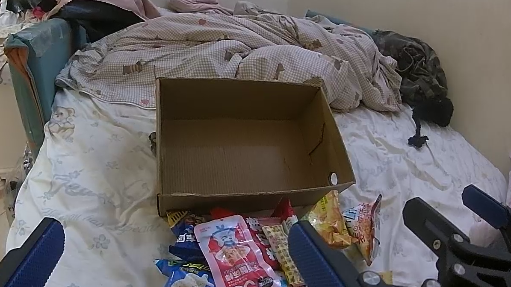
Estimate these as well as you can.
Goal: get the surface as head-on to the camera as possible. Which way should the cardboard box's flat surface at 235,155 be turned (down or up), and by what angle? turn it down by 30 deg
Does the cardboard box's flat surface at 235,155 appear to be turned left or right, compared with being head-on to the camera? right
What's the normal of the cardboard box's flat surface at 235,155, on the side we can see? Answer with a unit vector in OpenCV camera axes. (0.29, -0.53, -0.80)
